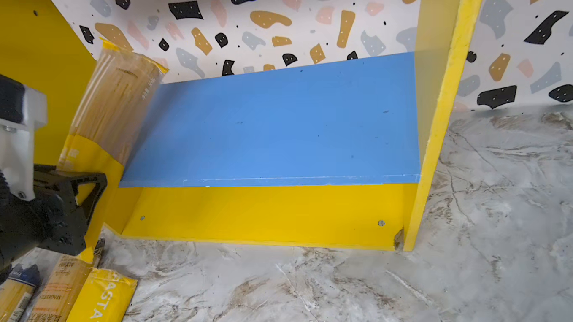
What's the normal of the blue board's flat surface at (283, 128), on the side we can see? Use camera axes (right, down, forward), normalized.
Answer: [-0.23, -0.70, -0.68]
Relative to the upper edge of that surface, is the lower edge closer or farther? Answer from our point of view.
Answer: Closer.
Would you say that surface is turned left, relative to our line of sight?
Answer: Yep.
